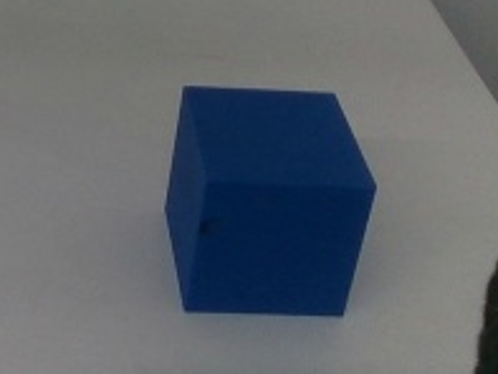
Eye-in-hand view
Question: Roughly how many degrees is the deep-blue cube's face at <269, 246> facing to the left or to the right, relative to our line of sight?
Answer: 12 deg right

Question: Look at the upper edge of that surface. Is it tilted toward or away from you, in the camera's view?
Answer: toward

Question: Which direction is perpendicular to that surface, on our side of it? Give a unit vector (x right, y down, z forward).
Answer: [0.14, 0.60, -0.79]

